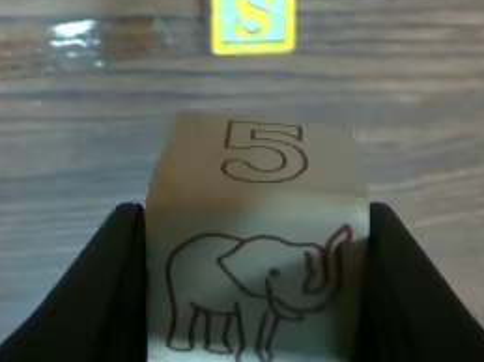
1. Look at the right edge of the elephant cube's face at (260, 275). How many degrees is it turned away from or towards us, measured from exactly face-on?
0°
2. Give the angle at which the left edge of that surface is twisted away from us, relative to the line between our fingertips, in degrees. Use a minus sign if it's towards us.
2
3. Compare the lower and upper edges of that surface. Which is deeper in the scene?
lower
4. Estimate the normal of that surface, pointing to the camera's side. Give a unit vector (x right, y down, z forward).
(-0.02, 0.27, -0.96)
